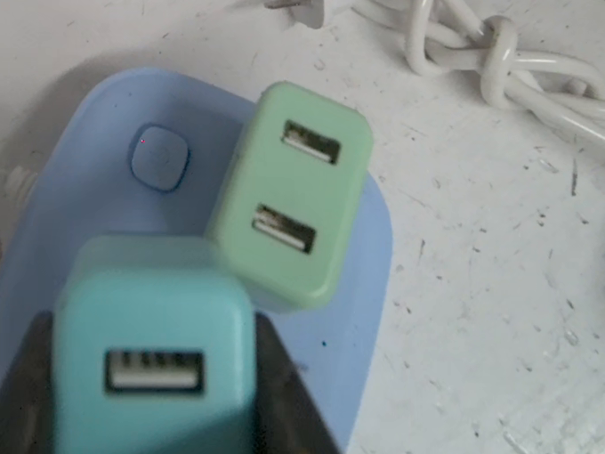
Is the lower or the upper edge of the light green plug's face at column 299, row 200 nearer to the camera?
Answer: lower
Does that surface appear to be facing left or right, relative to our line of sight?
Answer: right
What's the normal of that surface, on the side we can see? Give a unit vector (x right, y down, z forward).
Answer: [0.22, -0.12, -0.97]
